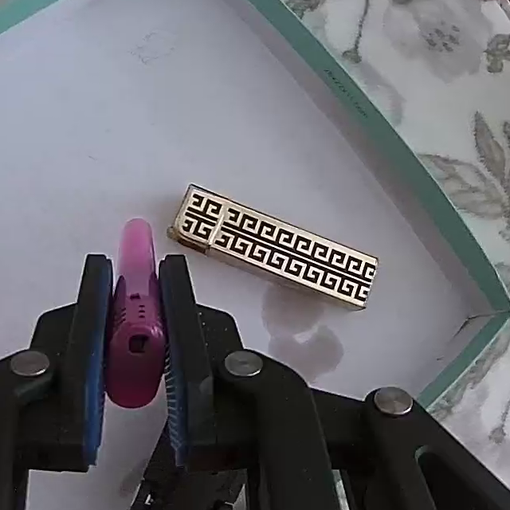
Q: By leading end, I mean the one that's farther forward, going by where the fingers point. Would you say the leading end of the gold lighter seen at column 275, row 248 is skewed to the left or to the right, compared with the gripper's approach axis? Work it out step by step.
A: Ends: left column 178, row 209; right column 372, row 286
Axis, right to left (right, down, forward): x=-0.92, y=-0.38, z=-0.09
Fingers: x=-0.24, y=-0.47, z=0.85
Result: Left.
